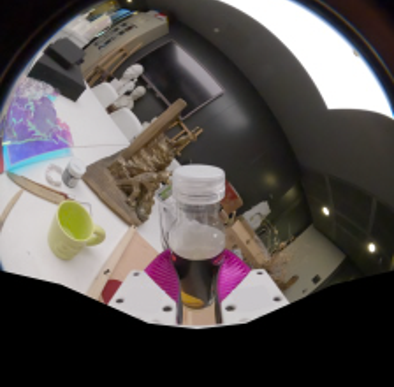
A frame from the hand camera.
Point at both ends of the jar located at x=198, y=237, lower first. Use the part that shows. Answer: x=198, y=308 and x=198, y=164
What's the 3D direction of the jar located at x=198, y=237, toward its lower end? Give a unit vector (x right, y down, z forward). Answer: [0.00, 0.96, 0.27]
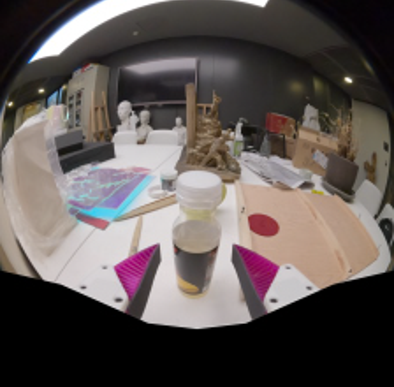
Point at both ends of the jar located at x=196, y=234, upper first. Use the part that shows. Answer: x=201, y=171 and x=192, y=296
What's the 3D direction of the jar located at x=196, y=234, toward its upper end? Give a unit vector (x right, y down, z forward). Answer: [0.06, -0.92, -0.39]
